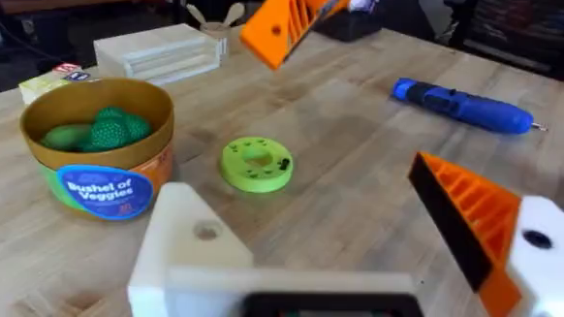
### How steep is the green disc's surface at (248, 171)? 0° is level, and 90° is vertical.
4 deg

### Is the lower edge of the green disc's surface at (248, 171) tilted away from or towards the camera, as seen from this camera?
Towards

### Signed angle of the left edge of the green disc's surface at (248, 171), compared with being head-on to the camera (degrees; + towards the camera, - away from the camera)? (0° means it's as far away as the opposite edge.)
4

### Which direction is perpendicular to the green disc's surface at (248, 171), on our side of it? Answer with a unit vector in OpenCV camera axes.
x=0.11, y=-0.74, z=-0.66

